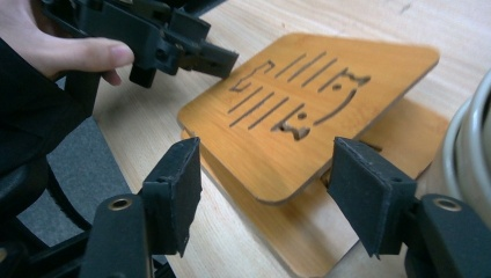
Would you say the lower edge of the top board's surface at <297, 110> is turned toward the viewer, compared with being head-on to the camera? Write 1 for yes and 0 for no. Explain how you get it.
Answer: Normal (right, down, forward): [-0.37, -0.67, -0.64]
Result: 1
